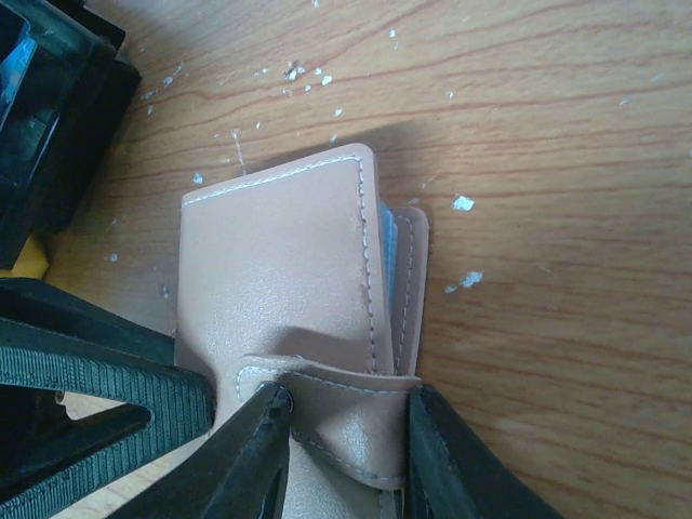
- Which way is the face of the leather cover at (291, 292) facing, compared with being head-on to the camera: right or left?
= Left.
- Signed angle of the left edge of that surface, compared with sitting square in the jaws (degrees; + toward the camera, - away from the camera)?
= -33
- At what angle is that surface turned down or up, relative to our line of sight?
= 4° up.
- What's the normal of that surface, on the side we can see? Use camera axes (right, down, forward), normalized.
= (-0.56, -0.11, -0.82)
